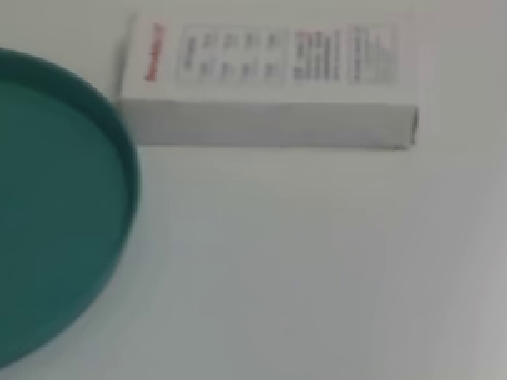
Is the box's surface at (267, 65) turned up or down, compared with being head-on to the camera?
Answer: up
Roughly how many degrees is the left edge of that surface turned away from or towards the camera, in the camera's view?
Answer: towards the camera by 2 degrees
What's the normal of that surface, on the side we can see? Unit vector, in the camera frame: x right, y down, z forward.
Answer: (0.01, -0.73, -0.68)
